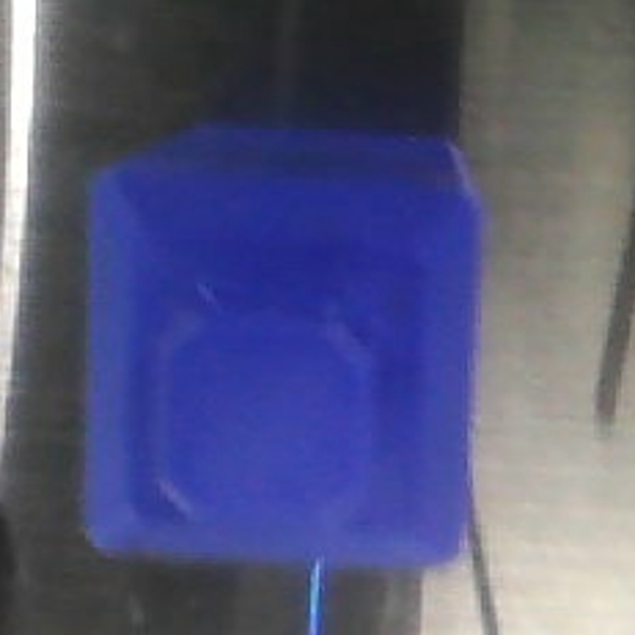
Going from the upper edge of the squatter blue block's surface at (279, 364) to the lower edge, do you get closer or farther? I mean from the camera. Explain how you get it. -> Normal (right, down, forward): [-0.03, 0.26, -0.97]
Result: Farther.
